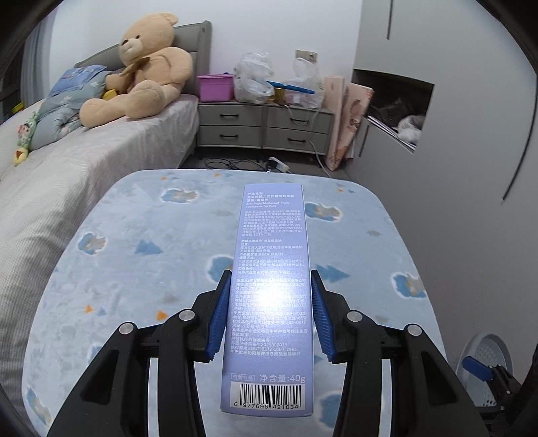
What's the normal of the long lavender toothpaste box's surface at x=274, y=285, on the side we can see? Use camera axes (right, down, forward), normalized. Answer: [-0.05, -0.60, -0.79]
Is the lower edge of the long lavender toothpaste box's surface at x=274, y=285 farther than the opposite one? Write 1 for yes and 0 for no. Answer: 0
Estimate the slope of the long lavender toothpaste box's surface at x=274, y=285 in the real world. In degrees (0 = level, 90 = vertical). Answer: 14°
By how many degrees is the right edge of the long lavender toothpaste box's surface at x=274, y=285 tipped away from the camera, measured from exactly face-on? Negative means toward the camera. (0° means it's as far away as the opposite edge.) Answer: -2
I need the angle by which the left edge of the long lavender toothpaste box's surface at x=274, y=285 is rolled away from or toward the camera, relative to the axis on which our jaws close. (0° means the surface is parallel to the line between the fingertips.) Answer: away by 3°
